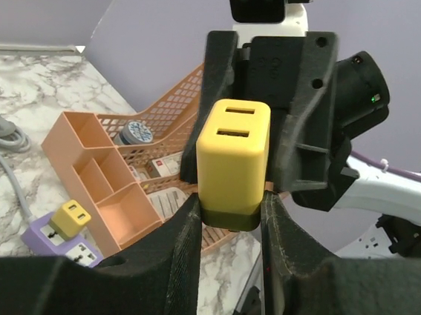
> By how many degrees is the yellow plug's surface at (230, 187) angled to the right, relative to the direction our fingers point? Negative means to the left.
-6
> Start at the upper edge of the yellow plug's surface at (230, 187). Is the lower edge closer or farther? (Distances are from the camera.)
Farther.
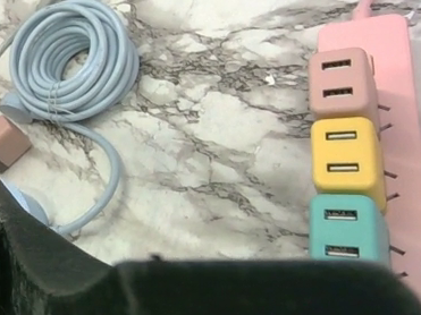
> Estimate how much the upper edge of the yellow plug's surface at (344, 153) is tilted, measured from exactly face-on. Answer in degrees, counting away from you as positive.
25
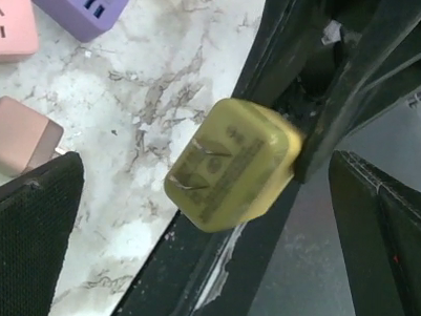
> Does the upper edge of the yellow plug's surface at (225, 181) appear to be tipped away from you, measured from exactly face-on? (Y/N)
N
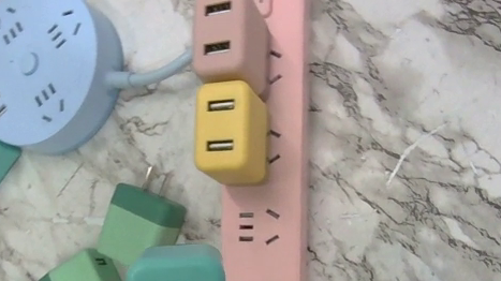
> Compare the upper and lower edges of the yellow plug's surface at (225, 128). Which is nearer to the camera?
Lower.
